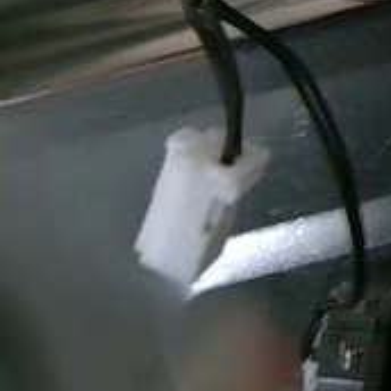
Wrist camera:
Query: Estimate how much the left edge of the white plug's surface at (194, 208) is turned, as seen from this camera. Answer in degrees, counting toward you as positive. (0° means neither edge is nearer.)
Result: -20
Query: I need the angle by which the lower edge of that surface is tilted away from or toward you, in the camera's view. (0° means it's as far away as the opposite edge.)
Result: 25 deg away from me
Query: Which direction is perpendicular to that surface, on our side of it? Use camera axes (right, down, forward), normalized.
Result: [-0.32, 0.39, -0.86]
